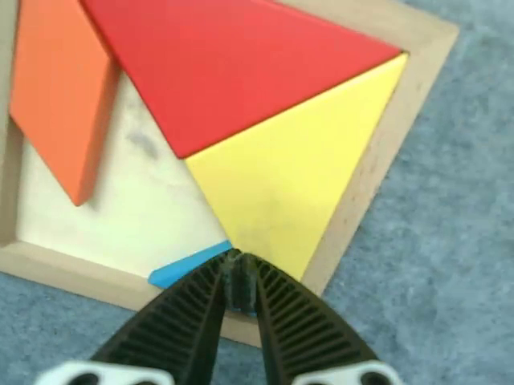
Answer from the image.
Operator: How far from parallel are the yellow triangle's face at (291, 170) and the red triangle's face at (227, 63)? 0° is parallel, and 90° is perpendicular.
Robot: 2°
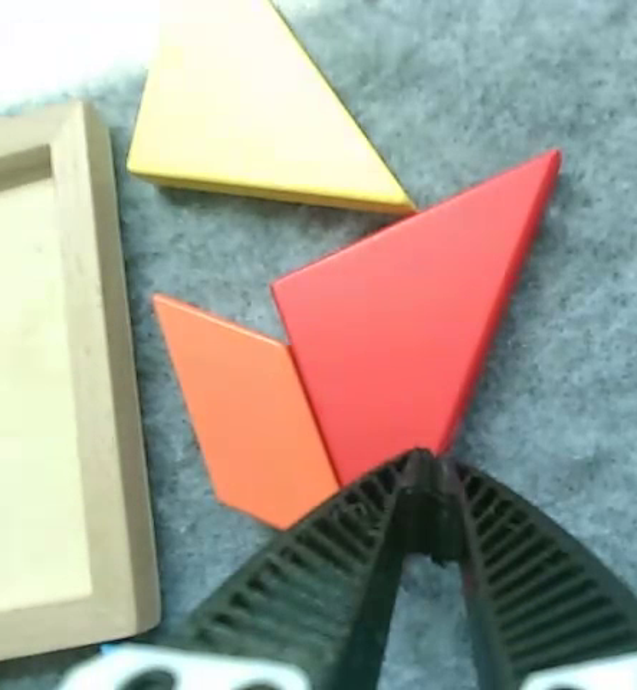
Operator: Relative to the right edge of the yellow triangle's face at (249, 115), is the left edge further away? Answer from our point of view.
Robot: Yes
